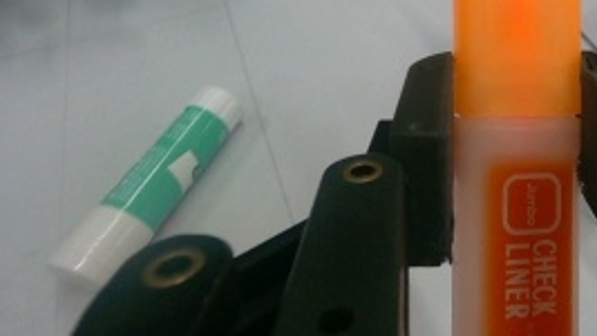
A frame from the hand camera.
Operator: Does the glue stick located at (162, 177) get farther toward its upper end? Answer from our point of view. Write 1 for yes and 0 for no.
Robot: 1
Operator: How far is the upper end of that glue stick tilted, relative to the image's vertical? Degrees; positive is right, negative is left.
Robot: 39
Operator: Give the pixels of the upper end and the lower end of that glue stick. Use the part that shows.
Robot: (230, 93) and (79, 280)
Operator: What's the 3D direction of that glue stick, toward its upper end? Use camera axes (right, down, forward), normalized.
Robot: (0.43, -0.79, 0.43)
